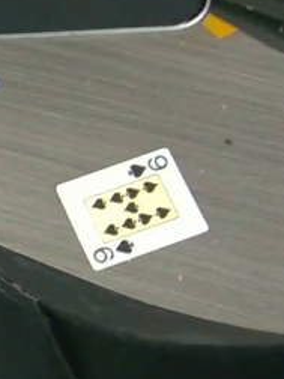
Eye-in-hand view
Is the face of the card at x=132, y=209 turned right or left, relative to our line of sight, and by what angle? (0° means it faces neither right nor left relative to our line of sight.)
right by 32°
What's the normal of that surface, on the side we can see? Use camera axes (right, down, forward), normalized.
(0.53, -0.14, -0.84)
